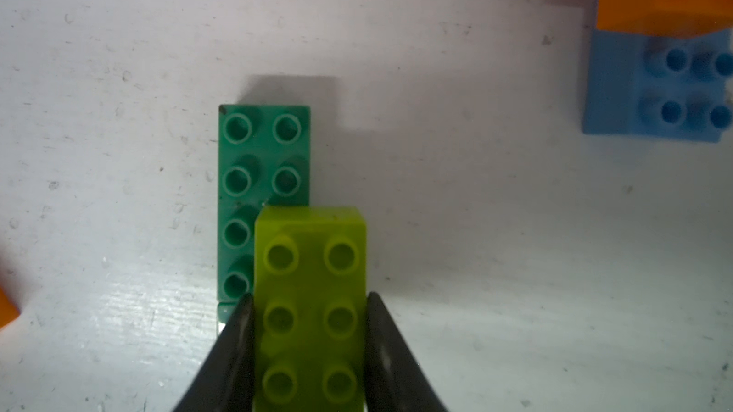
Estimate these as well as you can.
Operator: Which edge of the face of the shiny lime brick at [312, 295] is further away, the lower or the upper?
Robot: The lower edge
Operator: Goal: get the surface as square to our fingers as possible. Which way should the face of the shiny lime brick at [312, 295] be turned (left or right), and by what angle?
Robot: Turn it 4 deg left
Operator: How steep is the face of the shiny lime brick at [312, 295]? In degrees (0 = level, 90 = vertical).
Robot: 8 deg
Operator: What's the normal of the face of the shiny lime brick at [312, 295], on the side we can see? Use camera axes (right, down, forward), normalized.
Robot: [0.24, 0.11, -0.97]
